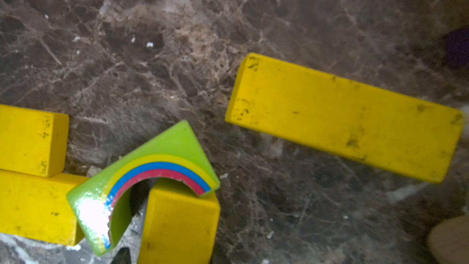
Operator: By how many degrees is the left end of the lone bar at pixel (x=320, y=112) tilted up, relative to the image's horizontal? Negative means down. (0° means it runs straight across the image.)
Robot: 17
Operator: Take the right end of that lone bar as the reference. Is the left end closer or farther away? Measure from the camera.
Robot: Closer
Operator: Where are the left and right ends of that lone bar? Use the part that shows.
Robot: (x=233, y=86) and (x=460, y=155)
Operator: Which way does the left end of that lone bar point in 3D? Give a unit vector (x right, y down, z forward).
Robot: x=-0.93, y=-0.29, z=-0.22
